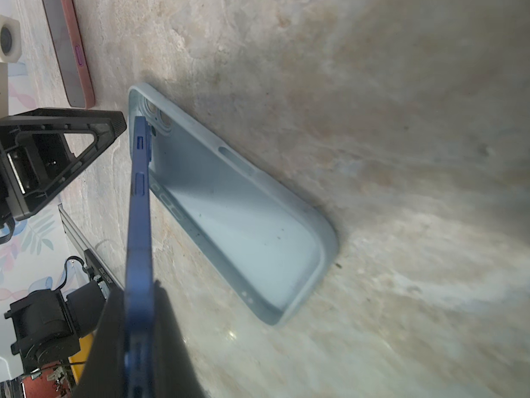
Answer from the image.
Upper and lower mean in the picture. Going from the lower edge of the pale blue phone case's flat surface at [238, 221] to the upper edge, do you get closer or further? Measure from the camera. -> closer
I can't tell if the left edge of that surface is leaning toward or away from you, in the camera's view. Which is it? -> away from me
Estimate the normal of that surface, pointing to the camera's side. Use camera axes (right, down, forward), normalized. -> [-0.62, 0.40, -0.68]
